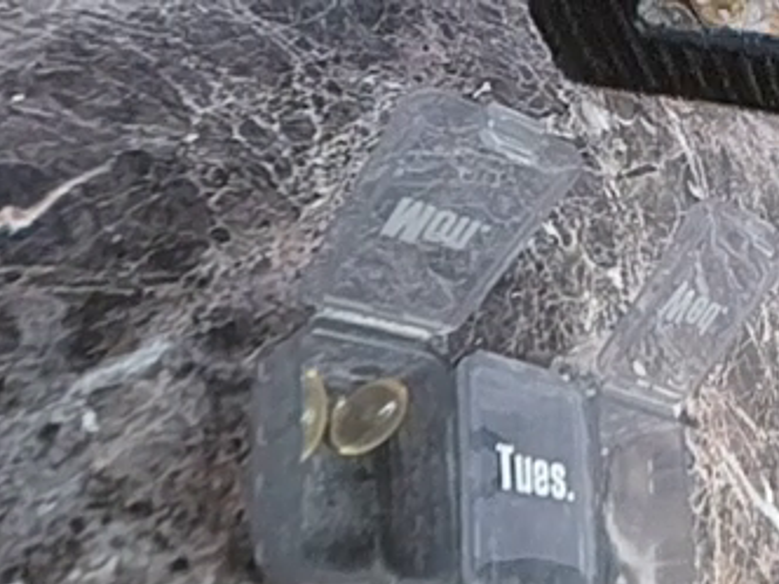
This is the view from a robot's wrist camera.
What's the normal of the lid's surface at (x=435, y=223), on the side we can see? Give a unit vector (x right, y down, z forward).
(0.20, 0.69, -0.70)
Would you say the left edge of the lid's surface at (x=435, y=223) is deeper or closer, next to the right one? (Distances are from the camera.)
Closer
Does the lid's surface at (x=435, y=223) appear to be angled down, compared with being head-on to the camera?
Yes
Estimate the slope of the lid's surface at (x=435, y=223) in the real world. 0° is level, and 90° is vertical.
70°
